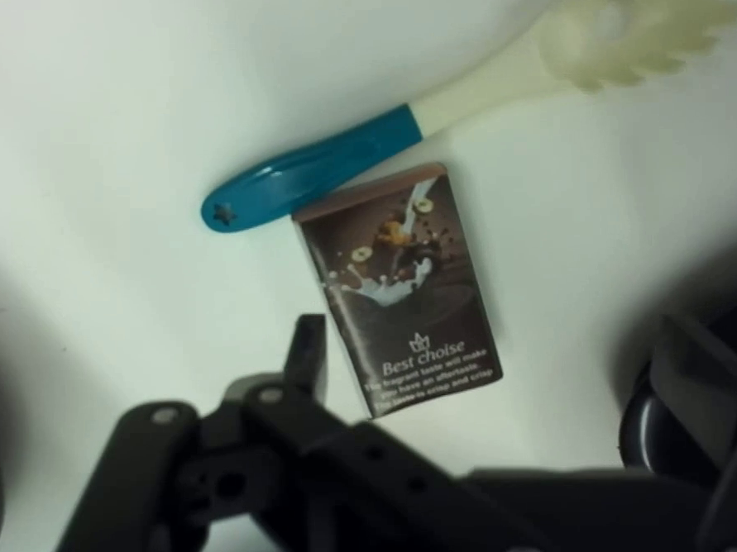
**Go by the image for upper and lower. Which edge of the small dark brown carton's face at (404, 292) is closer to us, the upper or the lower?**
upper

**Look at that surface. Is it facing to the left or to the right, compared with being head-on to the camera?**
right

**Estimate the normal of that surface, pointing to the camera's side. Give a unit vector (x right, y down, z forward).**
x=0.08, y=0.36, z=-0.93

